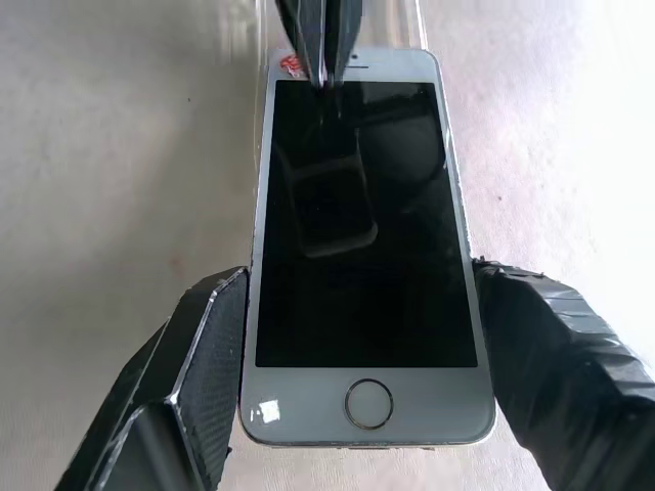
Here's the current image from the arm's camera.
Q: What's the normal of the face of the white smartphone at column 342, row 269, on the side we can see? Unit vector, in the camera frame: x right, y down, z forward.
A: [0.03, -0.40, -0.91]
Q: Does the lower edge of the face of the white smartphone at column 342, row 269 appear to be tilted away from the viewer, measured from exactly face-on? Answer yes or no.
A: no
